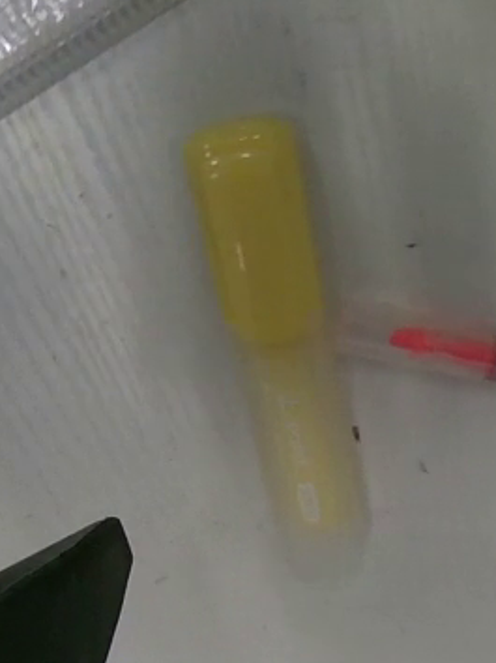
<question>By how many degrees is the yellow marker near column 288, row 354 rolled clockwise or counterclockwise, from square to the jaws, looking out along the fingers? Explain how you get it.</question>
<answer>Ends: upper column 239, row 120; lower column 334, row 569
Axis, lower to upper (right, down, forward): (-0.21, -0.87, -0.44)
Fingers: (0.10, -0.66, 0.74)
Result: 9 degrees counterclockwise</answer>
